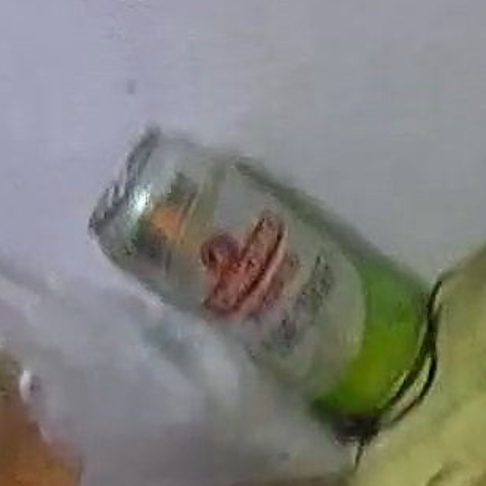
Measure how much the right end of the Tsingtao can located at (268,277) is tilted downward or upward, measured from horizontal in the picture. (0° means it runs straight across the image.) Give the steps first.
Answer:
Ends: right (420,388); left (120,165)
Result: 37° downward
